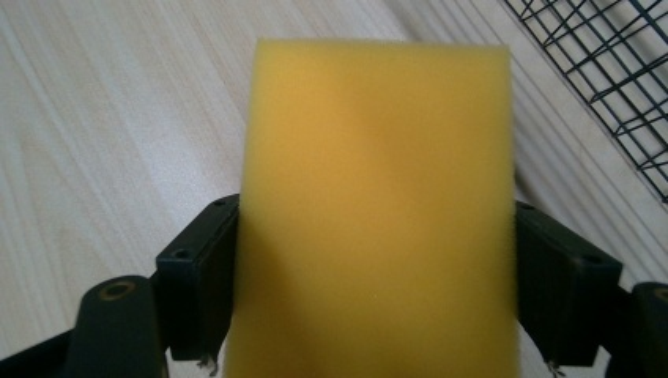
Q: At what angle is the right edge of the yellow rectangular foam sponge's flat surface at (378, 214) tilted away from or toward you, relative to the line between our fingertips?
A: 1 degree toward
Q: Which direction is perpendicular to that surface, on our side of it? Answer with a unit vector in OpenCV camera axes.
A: x=-0.01, y=-0.11, z=-0.99
